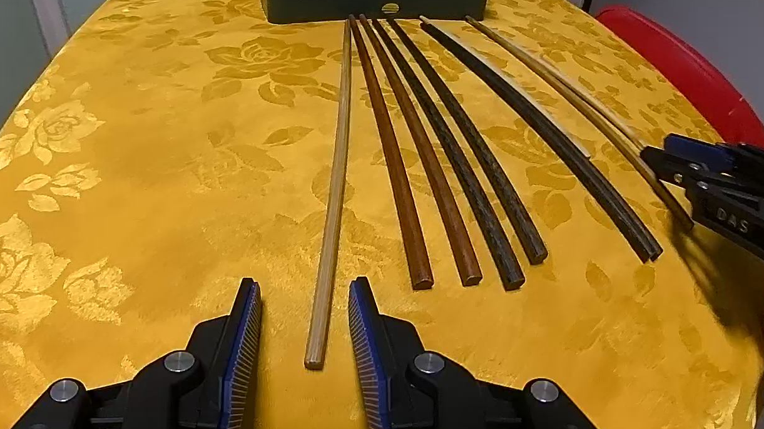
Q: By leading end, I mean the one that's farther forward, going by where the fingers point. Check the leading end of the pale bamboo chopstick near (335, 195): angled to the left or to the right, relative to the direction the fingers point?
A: right
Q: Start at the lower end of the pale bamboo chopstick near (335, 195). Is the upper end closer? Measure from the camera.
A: no
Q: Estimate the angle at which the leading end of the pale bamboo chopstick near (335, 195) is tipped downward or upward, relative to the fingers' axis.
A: 32° up
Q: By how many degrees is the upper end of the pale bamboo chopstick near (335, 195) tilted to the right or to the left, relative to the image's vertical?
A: 6° right
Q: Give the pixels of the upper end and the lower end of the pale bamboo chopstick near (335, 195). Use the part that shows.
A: (351, 20) and (314, 370)
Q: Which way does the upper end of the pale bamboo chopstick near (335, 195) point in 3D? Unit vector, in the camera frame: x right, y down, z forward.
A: (0.00, -0.76, 0.65)
